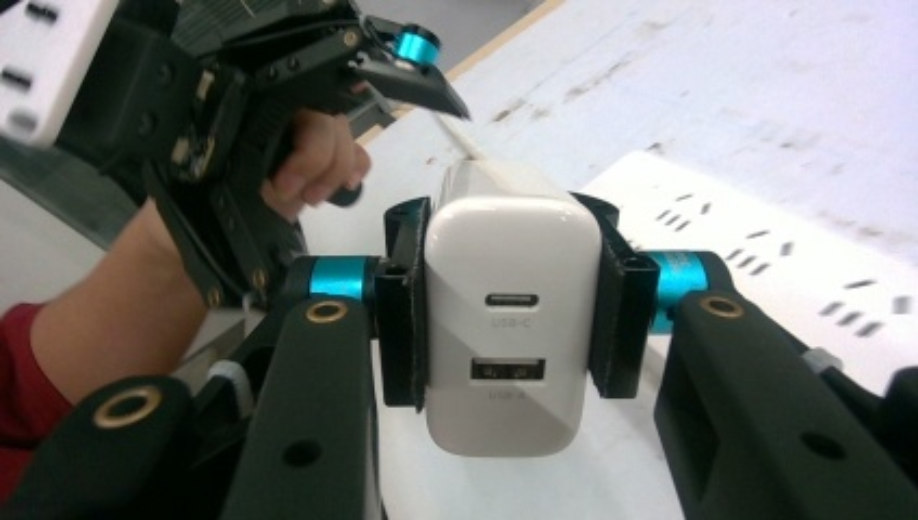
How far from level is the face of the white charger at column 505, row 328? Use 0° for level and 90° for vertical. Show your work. Normal (right, down, forward): x=-0.02, y=0.28, z=-0.96
Up: x=-0.46, y=-0.63, z=-0.63
Result: 64°
